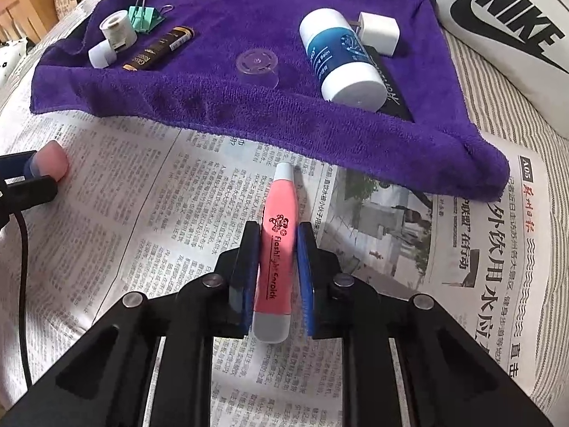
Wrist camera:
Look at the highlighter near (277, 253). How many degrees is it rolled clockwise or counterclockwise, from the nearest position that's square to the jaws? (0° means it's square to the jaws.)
Clockwise by 6 deg.
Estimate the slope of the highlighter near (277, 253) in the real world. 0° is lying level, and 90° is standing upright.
0 deg.
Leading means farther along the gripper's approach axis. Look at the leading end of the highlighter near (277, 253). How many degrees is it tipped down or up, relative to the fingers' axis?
Up by 46 deg.
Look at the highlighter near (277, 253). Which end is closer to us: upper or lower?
Lower.
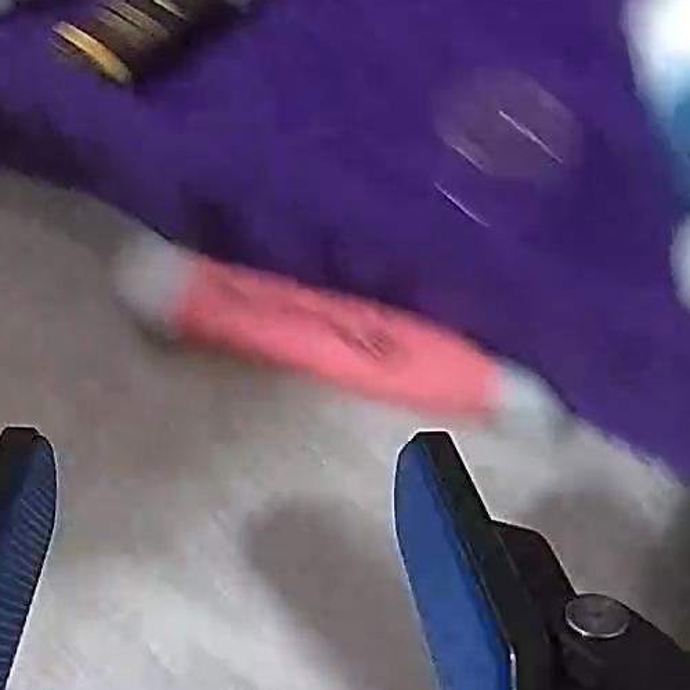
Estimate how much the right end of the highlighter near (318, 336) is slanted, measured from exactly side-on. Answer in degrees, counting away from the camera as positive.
-10
